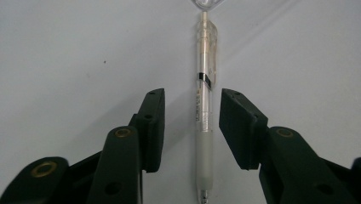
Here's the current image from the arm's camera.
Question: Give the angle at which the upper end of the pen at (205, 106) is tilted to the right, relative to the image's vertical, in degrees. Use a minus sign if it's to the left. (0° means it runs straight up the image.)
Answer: 2

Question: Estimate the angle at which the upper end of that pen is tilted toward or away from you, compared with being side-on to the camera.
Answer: 9 deg away from me

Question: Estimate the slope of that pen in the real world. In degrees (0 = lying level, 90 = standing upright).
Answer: 0 deg

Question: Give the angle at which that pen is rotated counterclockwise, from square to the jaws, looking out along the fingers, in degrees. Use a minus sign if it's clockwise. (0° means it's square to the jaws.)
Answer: -3

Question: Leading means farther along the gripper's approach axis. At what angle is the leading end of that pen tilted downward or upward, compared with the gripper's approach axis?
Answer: 64 deg upward

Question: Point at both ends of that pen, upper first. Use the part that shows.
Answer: (207, 12) and (202, 203)

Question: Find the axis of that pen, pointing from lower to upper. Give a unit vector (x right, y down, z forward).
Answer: (0.05, -0.99, 0.15)

